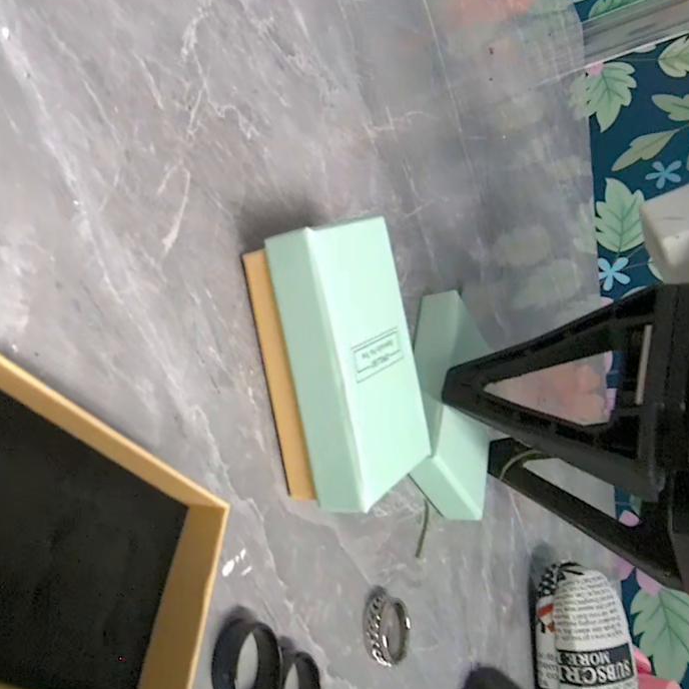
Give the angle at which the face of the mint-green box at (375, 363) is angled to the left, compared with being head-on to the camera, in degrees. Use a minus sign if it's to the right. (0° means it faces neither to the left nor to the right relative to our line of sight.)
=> -62
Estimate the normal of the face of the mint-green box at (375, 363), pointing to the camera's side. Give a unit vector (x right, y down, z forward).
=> (0.86, -0.10, -0.51)
